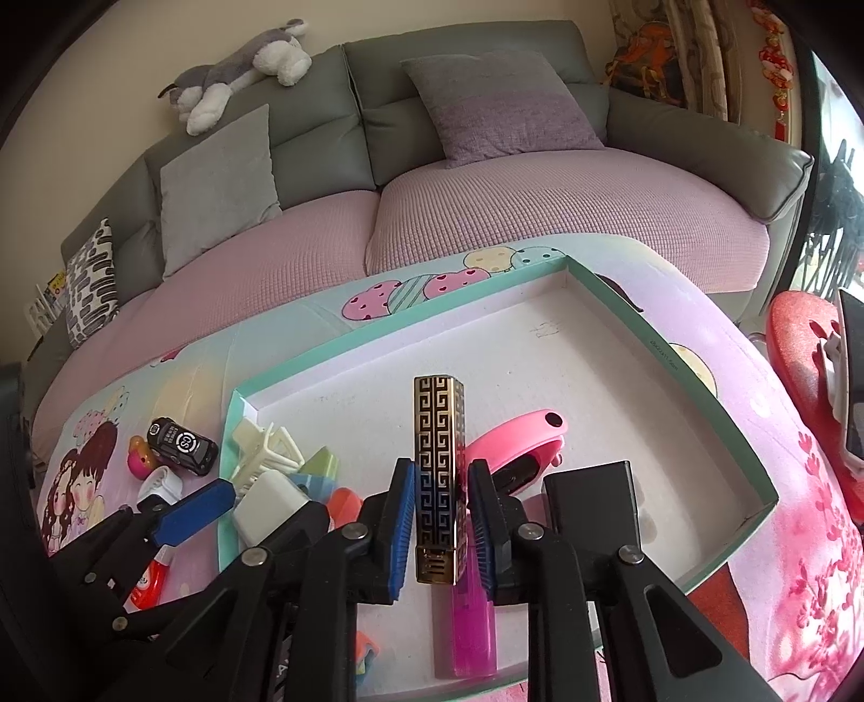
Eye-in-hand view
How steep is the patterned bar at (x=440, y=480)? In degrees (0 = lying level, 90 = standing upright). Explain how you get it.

Ends: upper (x=440, y=376); lower (x=441, y=584)
Axis, lower to upper (right, down, forward): (0.00, -0.94, 0.35)
Up: (-0.22, -0.70, -0.68)
Result: 25 degrees

